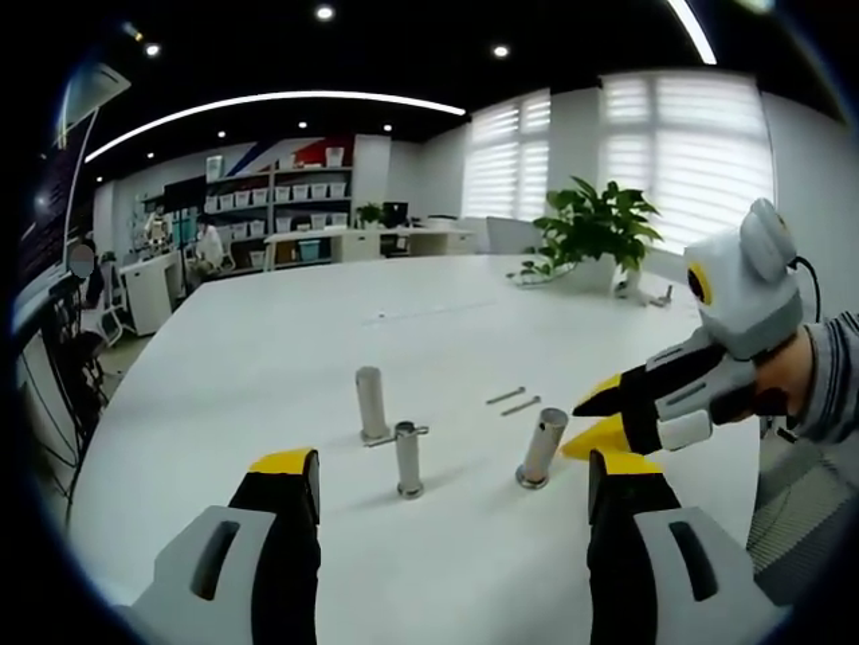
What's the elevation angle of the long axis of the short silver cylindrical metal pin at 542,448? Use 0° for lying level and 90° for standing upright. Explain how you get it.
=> Ends: lower 527,488; upper 557,409
Axis, upper to lower (right, down, forward): x=-0.03, y=0.93, z=0.37
Up: x=0.02, y=-0.93, z=-0.37
Result: 90°
